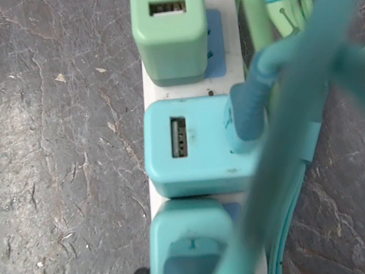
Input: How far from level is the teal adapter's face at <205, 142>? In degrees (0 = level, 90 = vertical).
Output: 7 degrees
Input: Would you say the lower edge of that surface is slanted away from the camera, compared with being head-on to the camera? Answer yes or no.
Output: no
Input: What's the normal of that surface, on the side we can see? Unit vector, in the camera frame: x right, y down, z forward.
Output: (-0.09, -0.25, -0.97)
